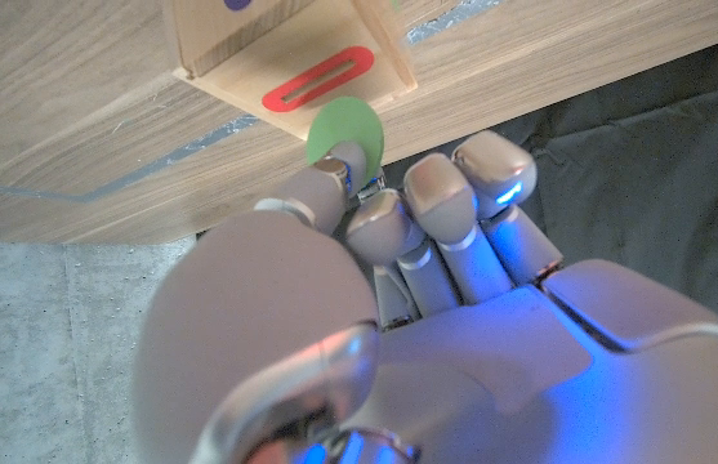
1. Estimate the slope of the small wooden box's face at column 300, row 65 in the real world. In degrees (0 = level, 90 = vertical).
1°
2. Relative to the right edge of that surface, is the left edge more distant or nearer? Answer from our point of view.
Nearer
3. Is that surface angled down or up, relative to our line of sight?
Down
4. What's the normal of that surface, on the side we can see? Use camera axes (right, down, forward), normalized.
[0.24, 0.96, -0.16]
